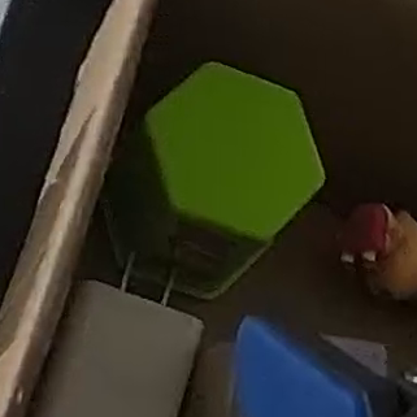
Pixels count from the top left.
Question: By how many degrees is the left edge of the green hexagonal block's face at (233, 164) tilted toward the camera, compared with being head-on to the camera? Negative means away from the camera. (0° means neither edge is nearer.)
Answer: 21

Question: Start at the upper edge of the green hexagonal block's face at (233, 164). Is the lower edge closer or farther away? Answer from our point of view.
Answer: closer

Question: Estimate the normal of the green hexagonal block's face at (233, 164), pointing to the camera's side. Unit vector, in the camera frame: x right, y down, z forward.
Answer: x=0.30, y=-0.39, z=-0.87

